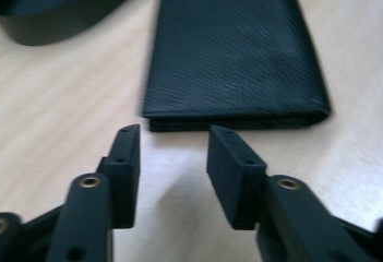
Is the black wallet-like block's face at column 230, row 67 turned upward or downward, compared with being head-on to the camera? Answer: Up
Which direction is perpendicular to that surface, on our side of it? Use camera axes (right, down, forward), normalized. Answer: [-0.07, -0.50, -0.87]
